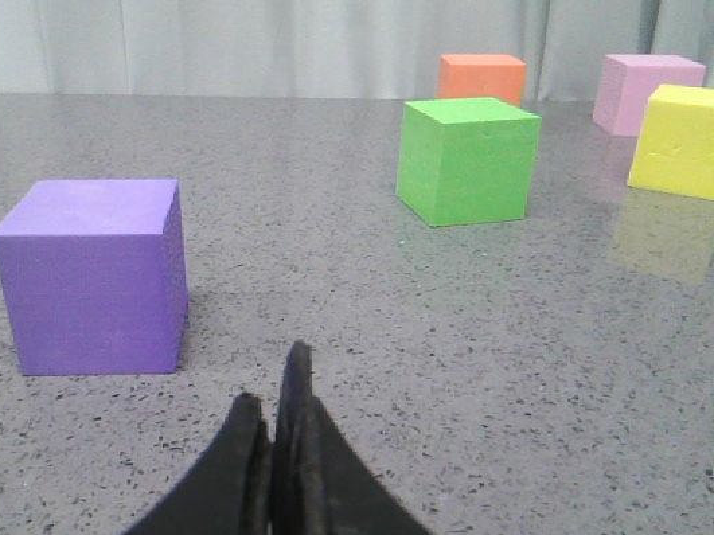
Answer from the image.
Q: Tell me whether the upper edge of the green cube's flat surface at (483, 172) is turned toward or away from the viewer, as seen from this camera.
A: toward the viewer
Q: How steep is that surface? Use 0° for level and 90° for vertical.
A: 90 degrees
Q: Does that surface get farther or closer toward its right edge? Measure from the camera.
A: farther
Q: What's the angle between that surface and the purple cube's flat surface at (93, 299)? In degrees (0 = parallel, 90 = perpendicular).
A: 9 degrees
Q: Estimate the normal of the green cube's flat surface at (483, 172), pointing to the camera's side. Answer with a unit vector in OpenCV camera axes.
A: x=0.29, y=0.42, z=-0.86
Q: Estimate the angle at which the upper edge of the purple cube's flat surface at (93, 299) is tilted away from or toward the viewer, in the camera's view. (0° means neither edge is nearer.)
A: 28 degrees toward the viewer
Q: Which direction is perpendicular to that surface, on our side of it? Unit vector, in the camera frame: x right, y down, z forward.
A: x=0.14, y=0.41, z=-0.90
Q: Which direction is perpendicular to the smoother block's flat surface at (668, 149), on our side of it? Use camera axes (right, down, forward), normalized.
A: x=-0.48, y=0.37, z=-0.80
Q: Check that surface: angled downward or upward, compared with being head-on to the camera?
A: downward
